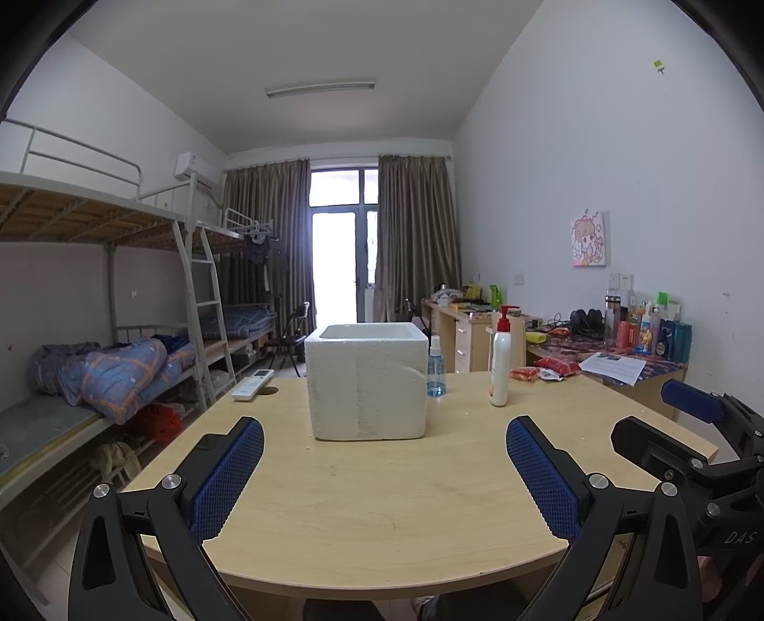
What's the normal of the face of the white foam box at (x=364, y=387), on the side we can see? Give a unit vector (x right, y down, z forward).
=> (0.06, 0.11, -0.99)
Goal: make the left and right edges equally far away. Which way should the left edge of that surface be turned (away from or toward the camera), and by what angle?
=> 0°
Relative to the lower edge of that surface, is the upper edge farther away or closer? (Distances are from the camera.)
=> Closer
